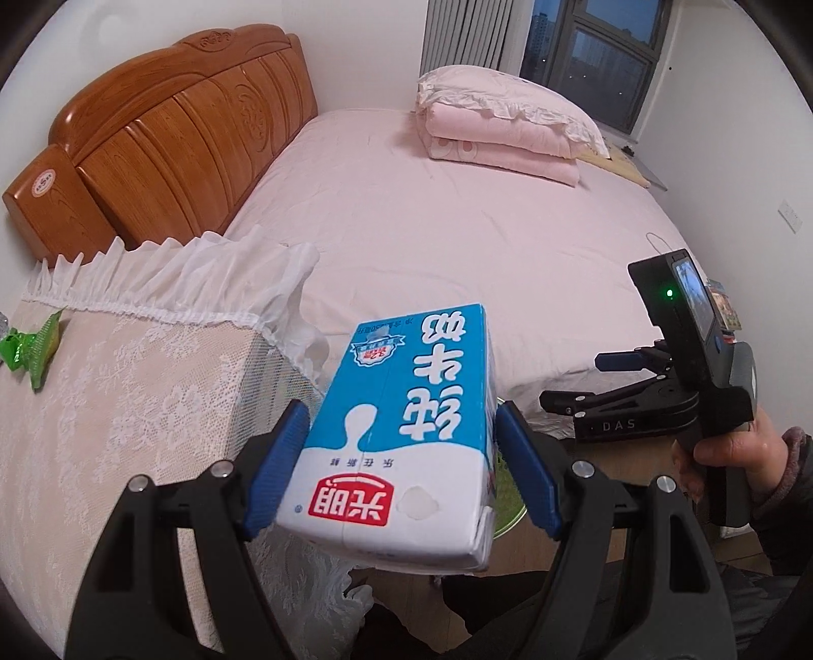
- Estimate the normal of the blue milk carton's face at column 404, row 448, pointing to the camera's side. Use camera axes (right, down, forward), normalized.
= x=-0.30, y=-0.74, z=-0.60
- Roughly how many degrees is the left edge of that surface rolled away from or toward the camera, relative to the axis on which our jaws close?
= away from the camera by 19 degrees
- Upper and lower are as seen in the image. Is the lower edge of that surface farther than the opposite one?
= no
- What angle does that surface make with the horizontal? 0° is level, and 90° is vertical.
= 29 degrees
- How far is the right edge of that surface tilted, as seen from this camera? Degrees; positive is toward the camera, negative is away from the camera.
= 20
